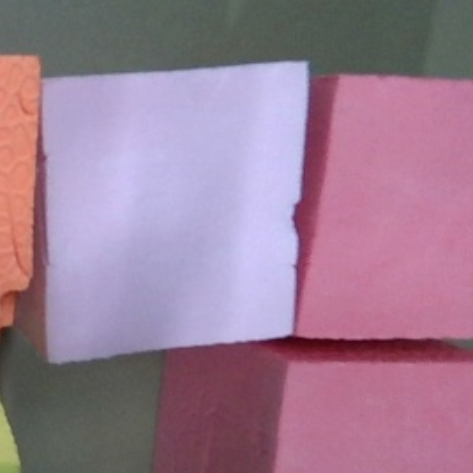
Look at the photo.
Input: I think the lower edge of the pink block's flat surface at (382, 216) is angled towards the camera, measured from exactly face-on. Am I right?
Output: No.
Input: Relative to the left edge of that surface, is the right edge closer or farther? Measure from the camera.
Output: Farther.
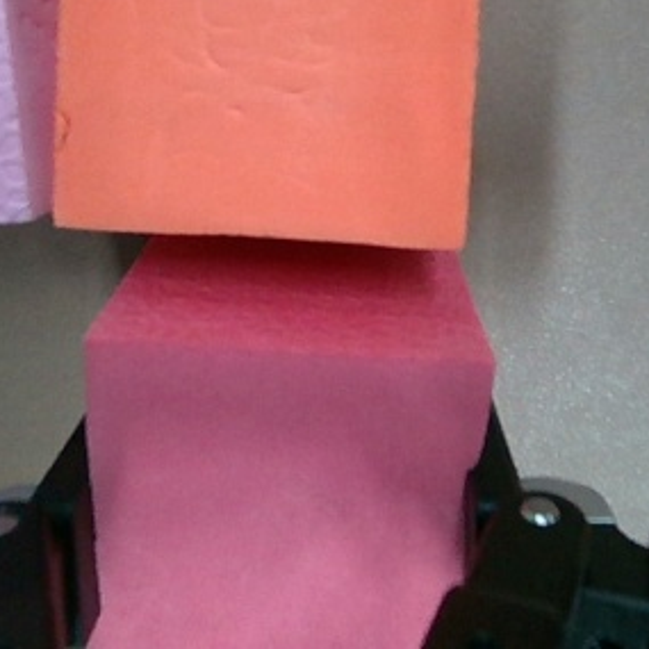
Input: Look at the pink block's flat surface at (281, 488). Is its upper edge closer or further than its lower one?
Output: Closer.
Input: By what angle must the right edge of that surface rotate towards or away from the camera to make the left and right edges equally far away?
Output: Turn it 6 degrees away from the camera.
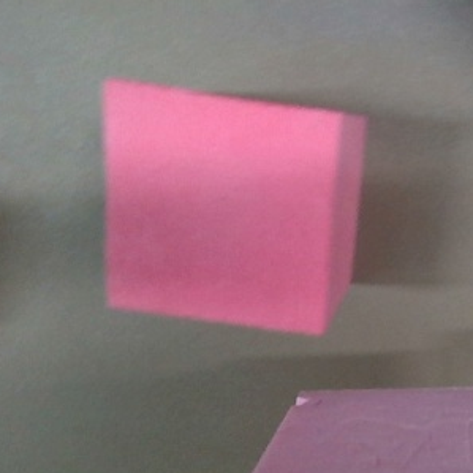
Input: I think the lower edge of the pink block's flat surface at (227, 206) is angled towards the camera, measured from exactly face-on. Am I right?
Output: No.
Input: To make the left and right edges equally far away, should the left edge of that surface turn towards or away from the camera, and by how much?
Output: Turn it 18 degrees towards the camera.
